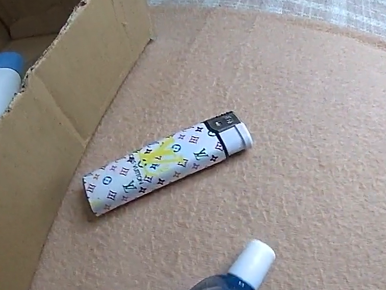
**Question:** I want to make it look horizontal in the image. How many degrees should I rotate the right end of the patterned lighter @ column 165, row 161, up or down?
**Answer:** Turn it 24° down

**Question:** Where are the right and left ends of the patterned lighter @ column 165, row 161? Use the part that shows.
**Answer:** column 248, row 127 and column 85, row 200

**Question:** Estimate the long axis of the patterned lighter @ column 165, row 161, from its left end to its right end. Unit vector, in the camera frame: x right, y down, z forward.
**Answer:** (0.92, -0.39, 0.09)

